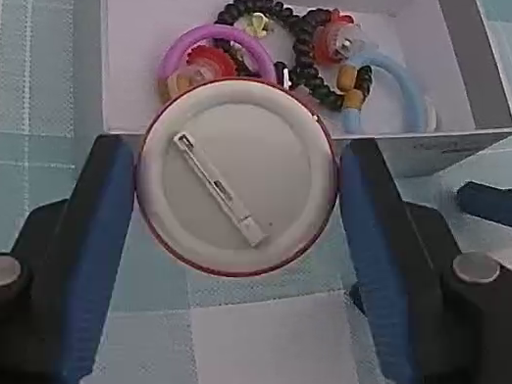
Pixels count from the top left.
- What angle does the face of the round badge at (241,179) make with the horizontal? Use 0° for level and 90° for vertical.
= 26 degrees
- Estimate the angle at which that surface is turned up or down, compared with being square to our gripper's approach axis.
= 32 degrees up
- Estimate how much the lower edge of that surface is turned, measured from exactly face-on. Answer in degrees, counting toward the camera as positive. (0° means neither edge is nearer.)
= 0
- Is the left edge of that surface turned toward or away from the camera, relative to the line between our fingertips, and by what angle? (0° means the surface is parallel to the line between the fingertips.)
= 0 degrees
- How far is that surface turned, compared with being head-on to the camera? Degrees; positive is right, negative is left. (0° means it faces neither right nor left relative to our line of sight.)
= 1
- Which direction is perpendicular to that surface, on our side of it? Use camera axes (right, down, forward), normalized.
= [0.05, 0.01, -1.00]
